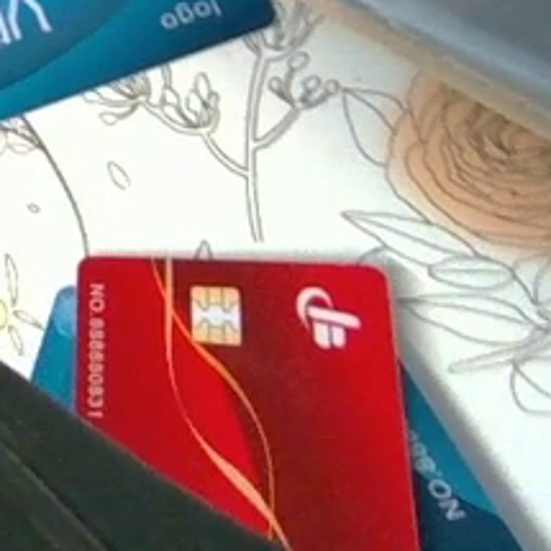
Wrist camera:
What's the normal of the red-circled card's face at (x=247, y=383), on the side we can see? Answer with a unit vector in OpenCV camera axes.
(-0.23, -0.23, -0.94)
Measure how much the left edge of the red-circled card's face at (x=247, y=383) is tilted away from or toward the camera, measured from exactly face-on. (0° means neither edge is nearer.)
15 degrees away
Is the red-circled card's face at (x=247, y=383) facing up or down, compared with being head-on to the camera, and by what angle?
10 degrees up
